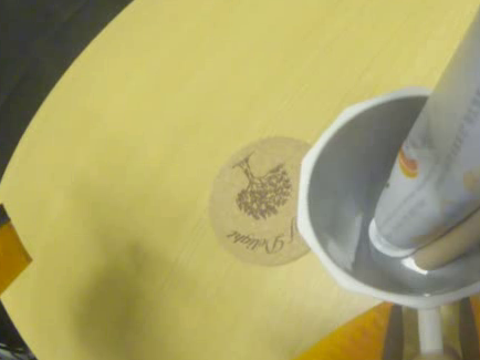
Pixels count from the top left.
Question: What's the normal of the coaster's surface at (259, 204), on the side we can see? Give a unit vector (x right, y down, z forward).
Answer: x=-0.54, y=-0.33, z=-0.78

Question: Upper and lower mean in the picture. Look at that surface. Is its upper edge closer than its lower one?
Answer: No.

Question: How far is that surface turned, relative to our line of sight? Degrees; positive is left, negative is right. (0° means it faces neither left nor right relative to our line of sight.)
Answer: 31

